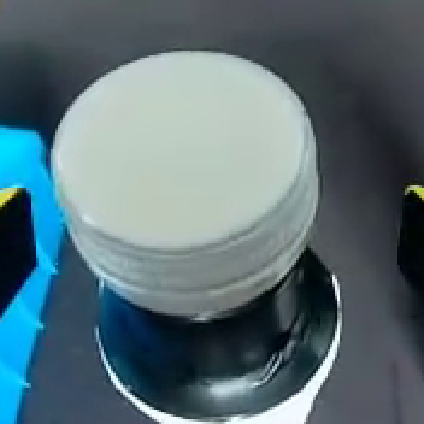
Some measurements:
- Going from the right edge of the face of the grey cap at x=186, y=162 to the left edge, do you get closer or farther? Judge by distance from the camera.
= Farther
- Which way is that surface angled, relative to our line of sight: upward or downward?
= Upward
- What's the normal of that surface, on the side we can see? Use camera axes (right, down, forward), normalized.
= x=-0.10, y=-0.46, z=-0.88
